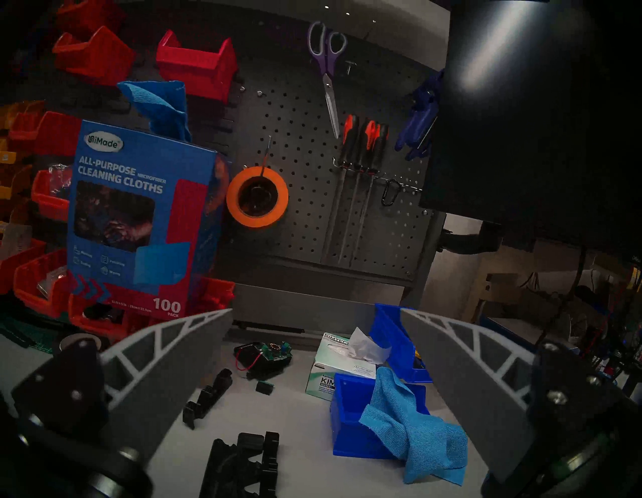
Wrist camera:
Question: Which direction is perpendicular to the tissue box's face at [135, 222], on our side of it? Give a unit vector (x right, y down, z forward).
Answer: x=0.21, y=0.28, z=-0.94

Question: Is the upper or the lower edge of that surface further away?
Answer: lower

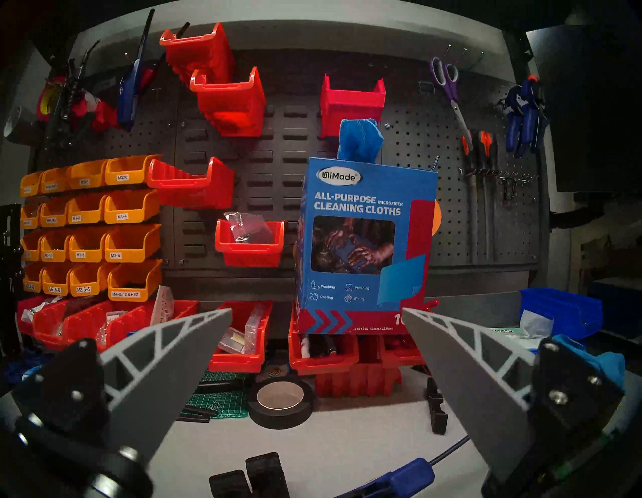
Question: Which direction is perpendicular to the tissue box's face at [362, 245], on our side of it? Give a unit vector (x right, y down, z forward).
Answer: x=0.12, y=0.12, z=-0.99

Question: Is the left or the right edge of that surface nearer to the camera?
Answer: left

